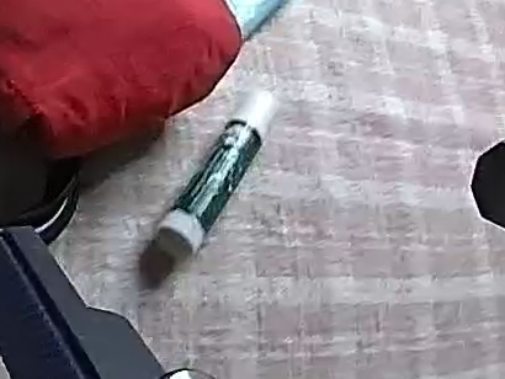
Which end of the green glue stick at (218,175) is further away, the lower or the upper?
the upper end

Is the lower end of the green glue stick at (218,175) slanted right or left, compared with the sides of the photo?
left

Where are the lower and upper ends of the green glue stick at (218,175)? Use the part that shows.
(164,255) and (269,92)

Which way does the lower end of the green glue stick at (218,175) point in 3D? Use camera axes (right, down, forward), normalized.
x=-0.43, y=0.68, z=-0.59

